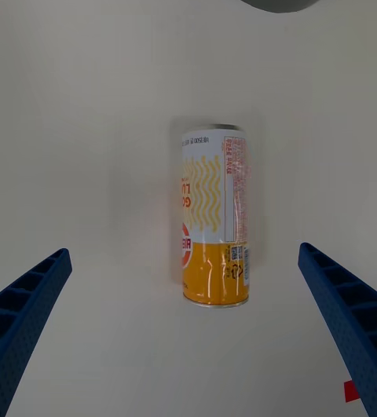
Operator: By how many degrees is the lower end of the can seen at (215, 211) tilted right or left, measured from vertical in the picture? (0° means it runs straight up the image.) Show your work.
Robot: Ends: lower (215, 306); upper (215, 124)
Result: 0 degrees
